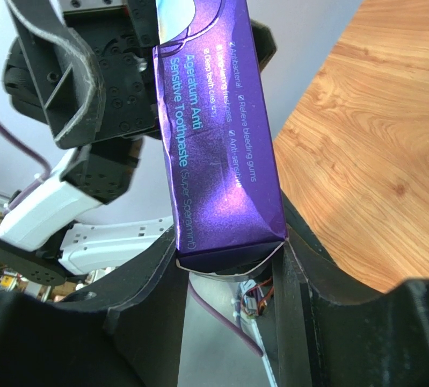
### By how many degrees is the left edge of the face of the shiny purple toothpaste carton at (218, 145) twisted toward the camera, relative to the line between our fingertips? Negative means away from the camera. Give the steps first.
Normal (right, down, forward): x=-0.08, y=-0.16, z=-0.98
Line between the fingertips: x=1.00, y=-0.01, z=-0.06
Result: -1

